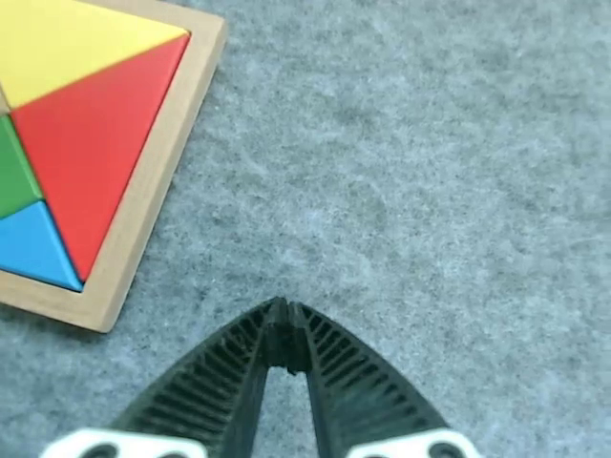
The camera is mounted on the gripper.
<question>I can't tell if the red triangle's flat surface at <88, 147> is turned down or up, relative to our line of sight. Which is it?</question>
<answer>Up</answer>
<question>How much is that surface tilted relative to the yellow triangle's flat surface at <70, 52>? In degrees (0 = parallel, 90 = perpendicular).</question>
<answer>1°</answer>
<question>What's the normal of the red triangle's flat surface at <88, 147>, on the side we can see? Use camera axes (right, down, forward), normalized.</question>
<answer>(0.03, -0.22, -0.97)</answer>
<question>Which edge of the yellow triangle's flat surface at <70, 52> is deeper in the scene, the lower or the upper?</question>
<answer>Upper</answer>
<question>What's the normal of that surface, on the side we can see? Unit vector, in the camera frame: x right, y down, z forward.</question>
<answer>(0.02, -0.24, -0.97)</answer>
